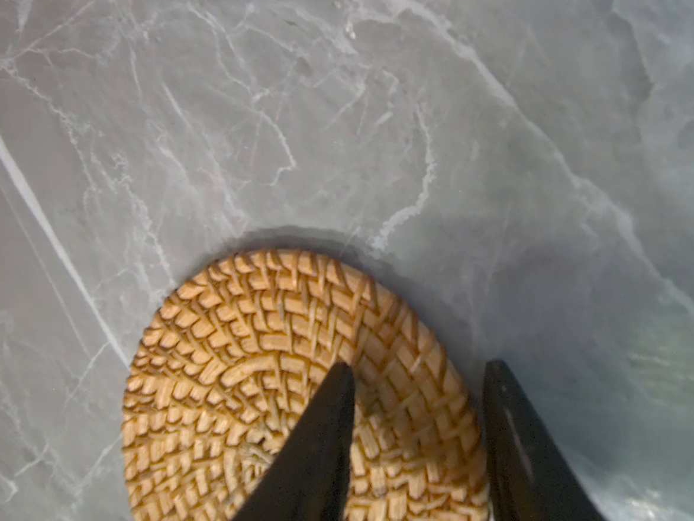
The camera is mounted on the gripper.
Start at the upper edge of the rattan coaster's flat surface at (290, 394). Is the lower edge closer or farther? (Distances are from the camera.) farther
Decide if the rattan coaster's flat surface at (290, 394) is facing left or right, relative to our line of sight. left
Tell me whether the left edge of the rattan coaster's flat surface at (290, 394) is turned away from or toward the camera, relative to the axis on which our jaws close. away
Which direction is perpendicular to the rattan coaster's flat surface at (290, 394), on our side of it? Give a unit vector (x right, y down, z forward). (-0.39, 0.21, -0.90)
